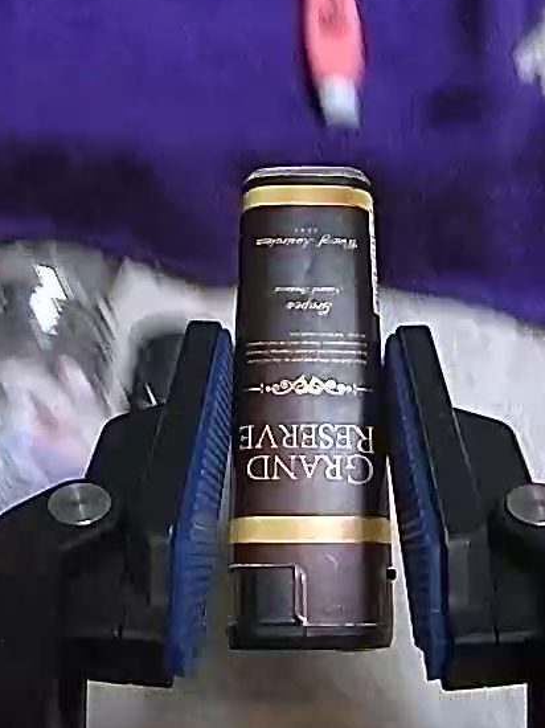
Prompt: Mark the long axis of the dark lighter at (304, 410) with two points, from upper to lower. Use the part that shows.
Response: (302, 166) and (307, 652)

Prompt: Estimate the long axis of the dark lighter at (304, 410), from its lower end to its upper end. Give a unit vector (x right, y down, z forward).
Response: x=0.01, y=-0.94, z=0.35

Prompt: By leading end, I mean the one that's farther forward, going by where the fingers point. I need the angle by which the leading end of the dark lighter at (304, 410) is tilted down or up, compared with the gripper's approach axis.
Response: 39 deg up

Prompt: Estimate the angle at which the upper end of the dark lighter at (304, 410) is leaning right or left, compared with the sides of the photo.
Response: 1 deg left

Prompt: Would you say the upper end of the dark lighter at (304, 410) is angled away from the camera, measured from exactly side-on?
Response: yes

